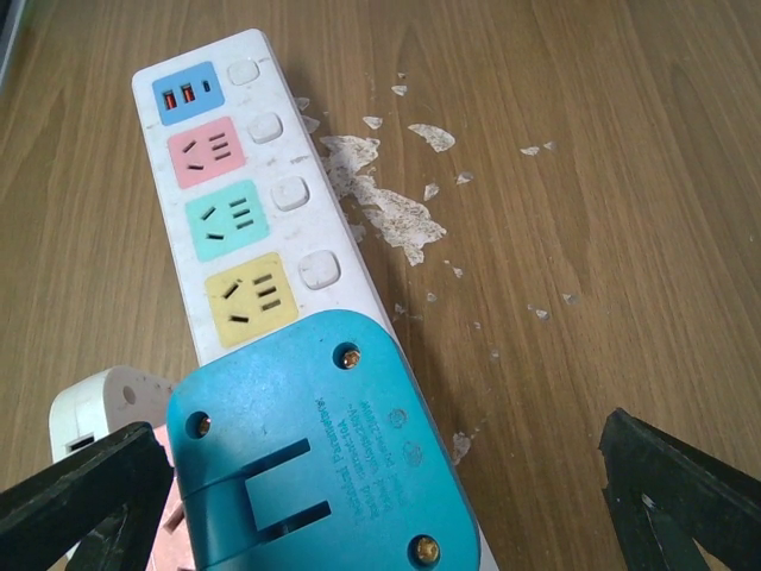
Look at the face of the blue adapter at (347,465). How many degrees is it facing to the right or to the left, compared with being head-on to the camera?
To the left by 16 deg.
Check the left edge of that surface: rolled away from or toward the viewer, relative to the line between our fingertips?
Away from the viewer.
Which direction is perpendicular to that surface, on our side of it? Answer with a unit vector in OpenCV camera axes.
x=-0.22, y=-0.36, z=-0.91
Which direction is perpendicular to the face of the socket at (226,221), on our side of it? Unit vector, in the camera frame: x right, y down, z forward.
x=-0.09, y=-0.37, z=-0.92
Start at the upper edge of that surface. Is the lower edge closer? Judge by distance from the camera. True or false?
True.
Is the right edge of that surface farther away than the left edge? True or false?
False.
